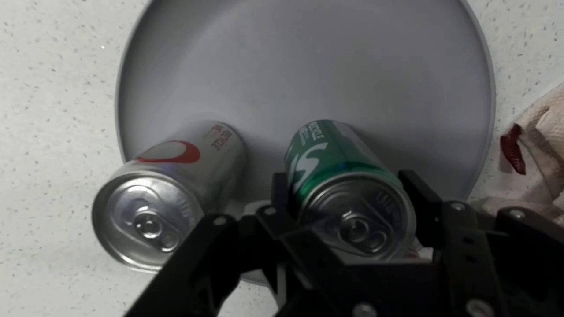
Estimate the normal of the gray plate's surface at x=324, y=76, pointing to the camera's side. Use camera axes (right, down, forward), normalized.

x=-0.02, y=0.32, z=-0.95

